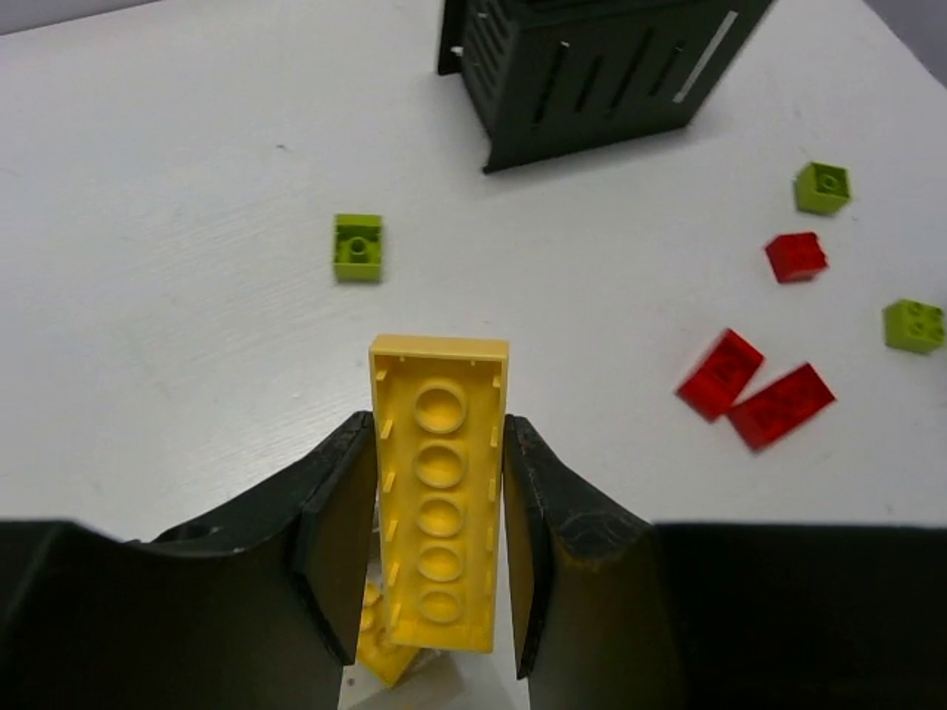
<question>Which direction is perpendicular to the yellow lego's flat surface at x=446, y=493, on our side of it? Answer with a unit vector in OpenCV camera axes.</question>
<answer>x=-0.04, y=0.39, z=-0.92</answer>
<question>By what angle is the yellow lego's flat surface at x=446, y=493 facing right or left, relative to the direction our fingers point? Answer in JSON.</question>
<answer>{"direction": "left", "degrees": 3}</answer>
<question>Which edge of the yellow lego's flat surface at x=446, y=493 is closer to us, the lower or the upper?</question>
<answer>The upper edge.</answer>
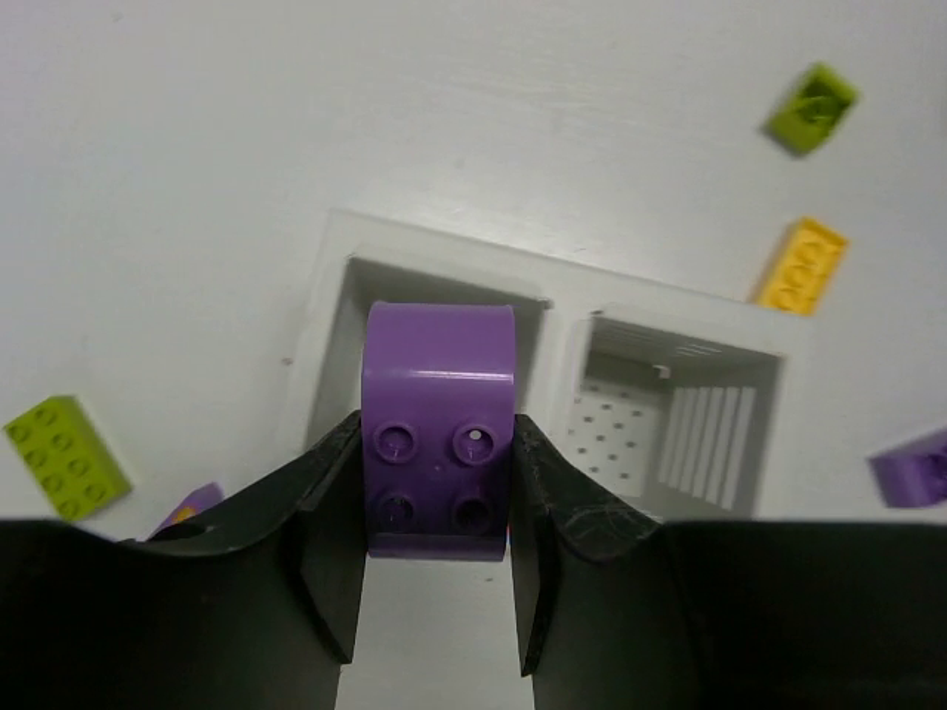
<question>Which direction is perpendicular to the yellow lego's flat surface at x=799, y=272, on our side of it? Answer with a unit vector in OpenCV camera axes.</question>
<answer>x=0.08, y=-0.02, z=-1.00</answer>
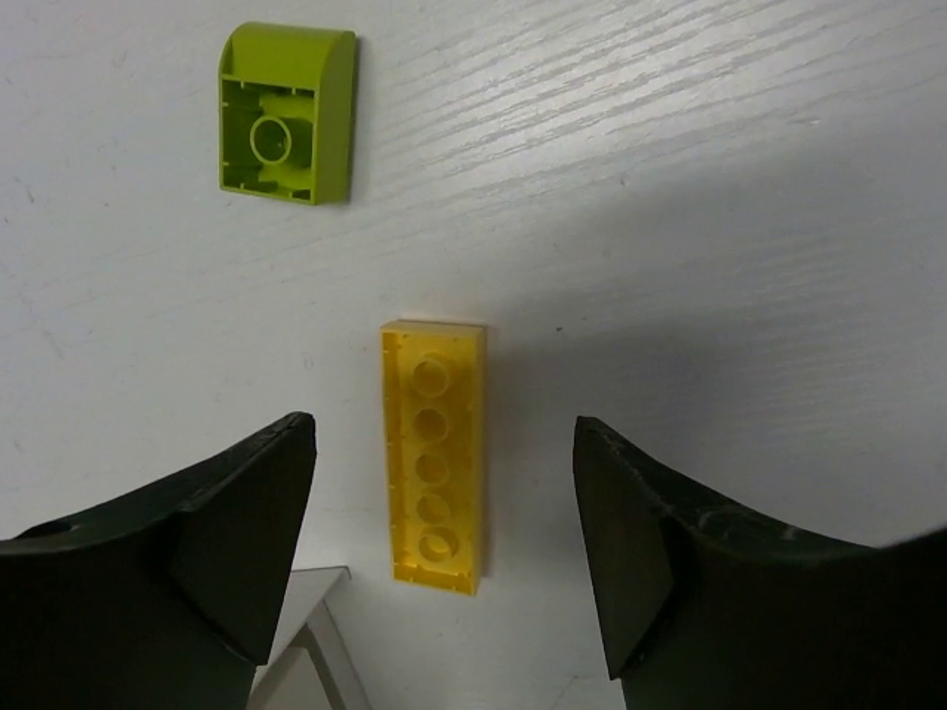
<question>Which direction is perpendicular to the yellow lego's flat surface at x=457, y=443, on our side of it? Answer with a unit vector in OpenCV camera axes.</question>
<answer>x=-0.29, y=0.32, z=-0.90</answer>
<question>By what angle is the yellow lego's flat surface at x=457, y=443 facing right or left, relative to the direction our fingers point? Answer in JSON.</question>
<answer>{"direction": "left", "degrees": 20}</answer>
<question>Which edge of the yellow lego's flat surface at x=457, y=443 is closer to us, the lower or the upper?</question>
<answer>The upper edge.</answer>
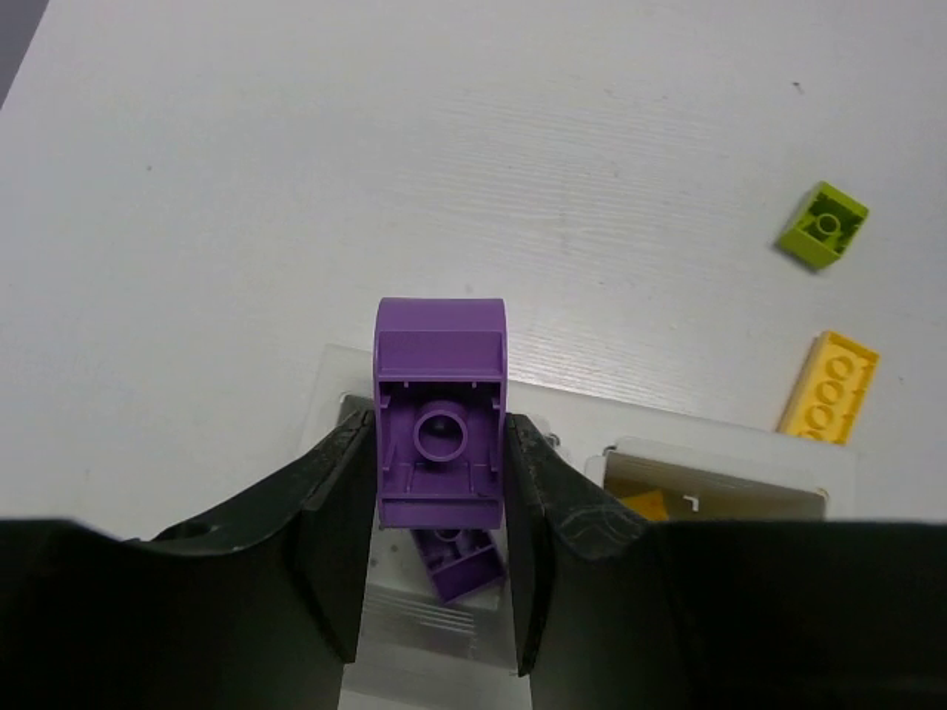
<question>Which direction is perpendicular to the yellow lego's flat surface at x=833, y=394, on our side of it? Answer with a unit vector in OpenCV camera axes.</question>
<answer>x=0.05, y=-0.23, z=-0.97</answer>
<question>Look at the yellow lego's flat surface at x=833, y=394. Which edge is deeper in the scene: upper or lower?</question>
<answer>The upper edge.</answer>
